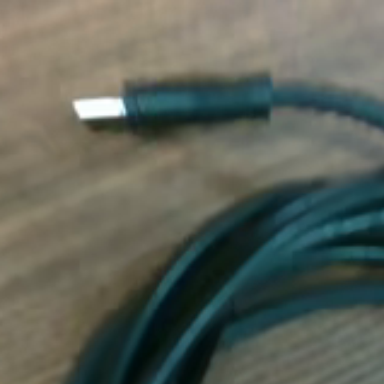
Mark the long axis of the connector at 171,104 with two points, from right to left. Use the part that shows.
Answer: 271,93 and 74,115
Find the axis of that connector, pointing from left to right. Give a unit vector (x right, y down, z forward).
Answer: [0.95, -0.10, 0.29]
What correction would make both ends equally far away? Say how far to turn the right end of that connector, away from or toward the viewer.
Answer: Turn it toward the viewer by 16°.
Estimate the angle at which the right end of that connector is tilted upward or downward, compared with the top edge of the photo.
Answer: Up by 6°.
